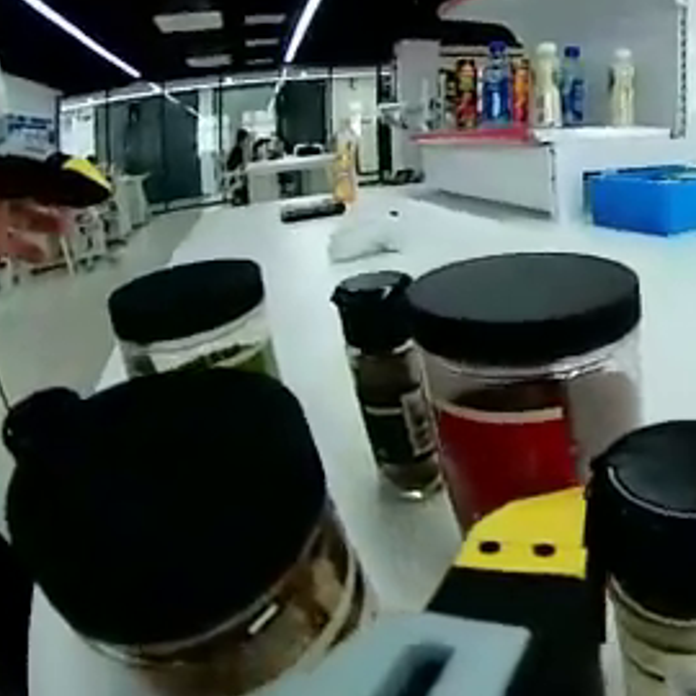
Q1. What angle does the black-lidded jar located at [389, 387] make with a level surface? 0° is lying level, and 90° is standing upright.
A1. 89 deg

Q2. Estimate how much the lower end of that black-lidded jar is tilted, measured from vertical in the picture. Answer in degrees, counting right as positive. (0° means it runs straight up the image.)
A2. 12

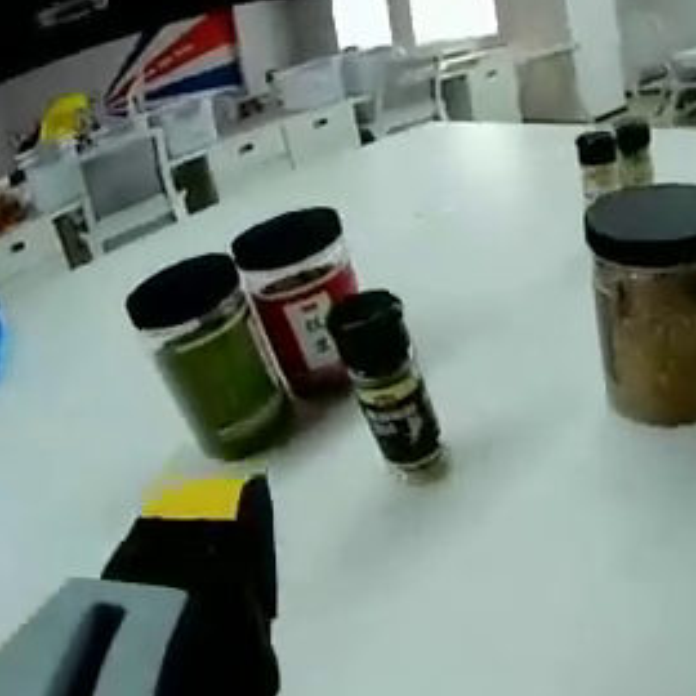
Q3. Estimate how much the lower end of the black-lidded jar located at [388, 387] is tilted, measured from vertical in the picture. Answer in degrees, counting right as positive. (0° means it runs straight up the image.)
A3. 20

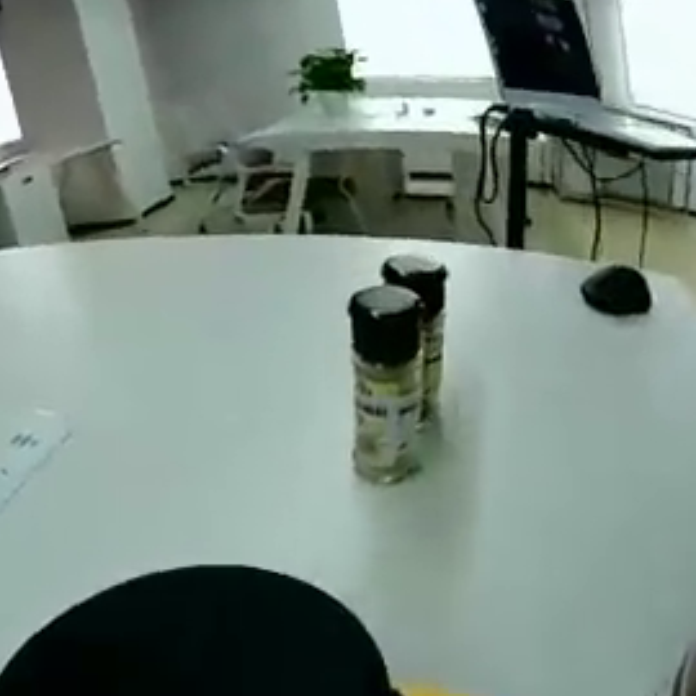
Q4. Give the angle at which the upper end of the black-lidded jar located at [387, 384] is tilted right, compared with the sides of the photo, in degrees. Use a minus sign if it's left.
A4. 0

